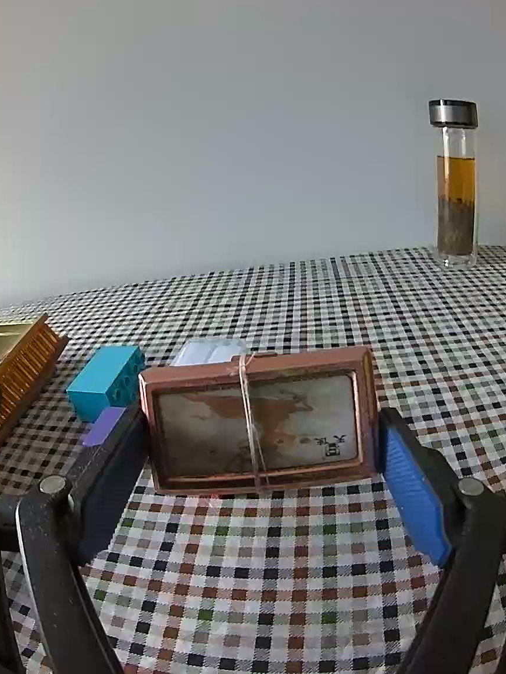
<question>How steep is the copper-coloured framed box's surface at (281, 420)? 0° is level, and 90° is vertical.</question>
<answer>58°</answer>
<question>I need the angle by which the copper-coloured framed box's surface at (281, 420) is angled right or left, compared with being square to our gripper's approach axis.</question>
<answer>left by 5°</answer>
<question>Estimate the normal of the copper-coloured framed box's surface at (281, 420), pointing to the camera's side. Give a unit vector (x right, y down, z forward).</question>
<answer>(-0.10, -0.02, -0.99)</answer>
